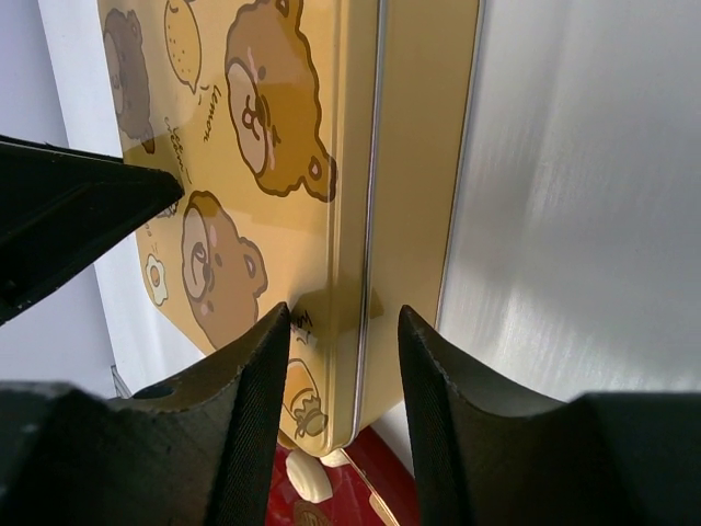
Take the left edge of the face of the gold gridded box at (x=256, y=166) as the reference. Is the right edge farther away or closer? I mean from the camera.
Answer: Closer
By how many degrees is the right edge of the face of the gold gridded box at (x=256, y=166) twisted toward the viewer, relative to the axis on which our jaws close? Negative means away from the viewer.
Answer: 46
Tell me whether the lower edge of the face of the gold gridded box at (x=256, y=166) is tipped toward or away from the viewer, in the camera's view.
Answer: Away
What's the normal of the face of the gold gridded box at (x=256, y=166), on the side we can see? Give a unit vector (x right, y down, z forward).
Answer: x=-0.72, y=0.26, z=-0.64
